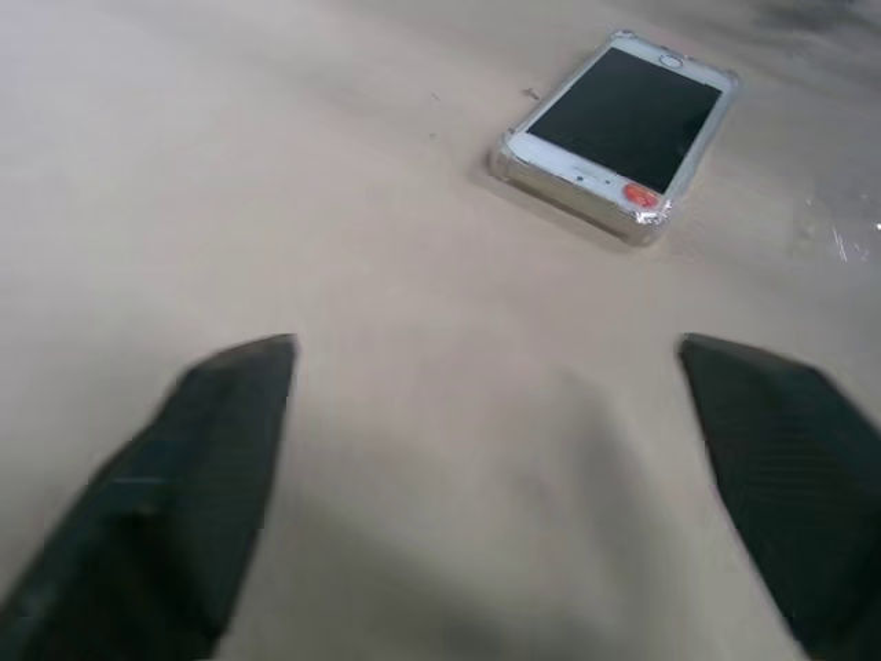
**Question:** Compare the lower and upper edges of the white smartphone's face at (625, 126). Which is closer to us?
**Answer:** The lower edge

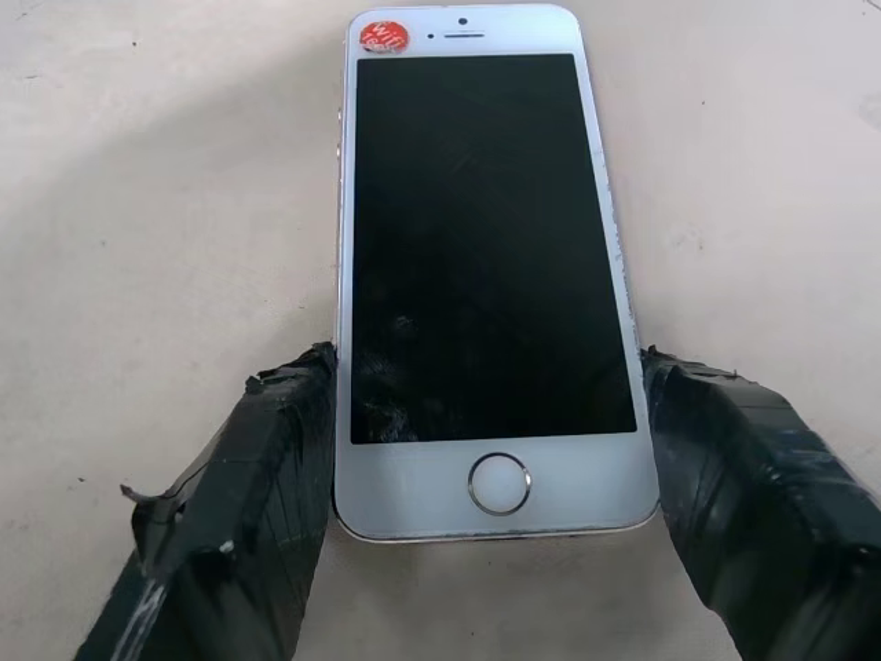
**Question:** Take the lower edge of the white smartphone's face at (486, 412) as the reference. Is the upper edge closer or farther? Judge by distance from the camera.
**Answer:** Farther

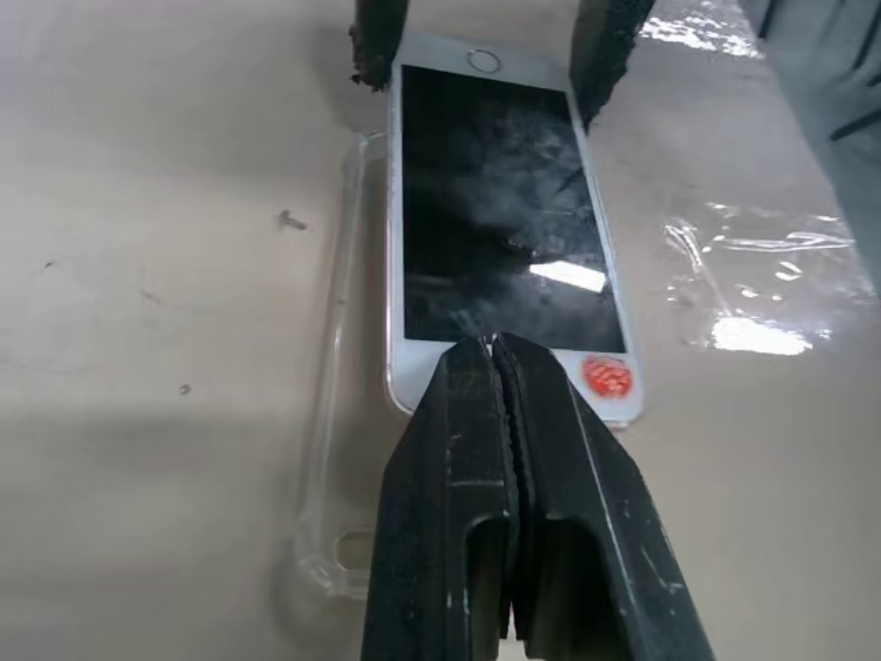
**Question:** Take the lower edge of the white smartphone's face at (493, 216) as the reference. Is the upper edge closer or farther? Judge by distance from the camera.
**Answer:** Farther

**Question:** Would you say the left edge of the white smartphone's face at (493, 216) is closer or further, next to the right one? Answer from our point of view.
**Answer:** Closer

